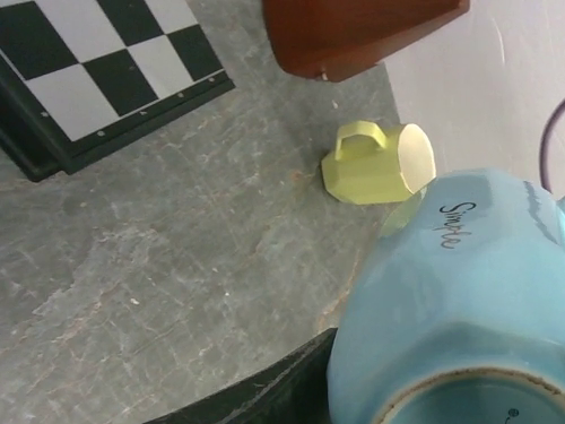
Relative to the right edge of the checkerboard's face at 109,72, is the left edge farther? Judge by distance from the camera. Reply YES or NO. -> NO
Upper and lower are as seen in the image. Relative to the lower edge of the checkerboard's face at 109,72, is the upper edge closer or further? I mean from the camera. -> Further
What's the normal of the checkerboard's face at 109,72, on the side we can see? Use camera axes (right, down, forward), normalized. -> x=0.72, y=-0.12, z=-0.68
